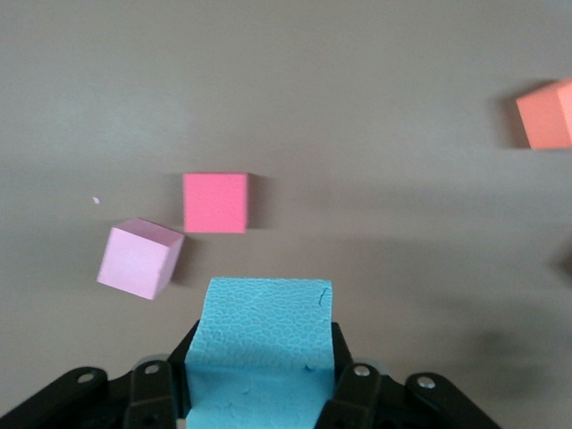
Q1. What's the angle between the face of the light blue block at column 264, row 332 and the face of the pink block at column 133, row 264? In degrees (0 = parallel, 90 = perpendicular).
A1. 69°.

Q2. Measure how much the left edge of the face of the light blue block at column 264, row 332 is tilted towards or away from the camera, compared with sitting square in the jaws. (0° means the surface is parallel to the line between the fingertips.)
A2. Towards by 1°.

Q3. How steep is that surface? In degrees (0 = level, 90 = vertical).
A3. 70°.

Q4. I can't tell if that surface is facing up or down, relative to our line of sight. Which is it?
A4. Up.

